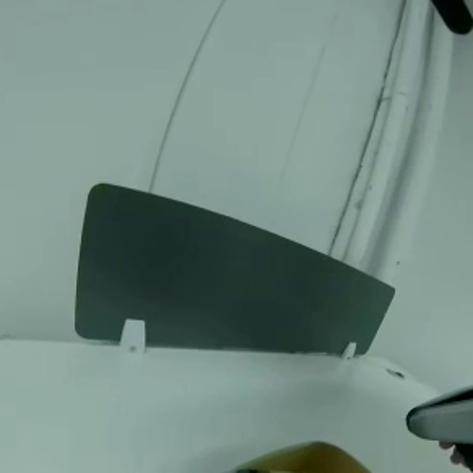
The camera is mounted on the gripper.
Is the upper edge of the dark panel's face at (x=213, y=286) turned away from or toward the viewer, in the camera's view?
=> toward
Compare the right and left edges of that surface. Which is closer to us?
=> left
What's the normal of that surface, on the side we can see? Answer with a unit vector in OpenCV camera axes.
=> x=0.42, y=0.12, z=-0.90
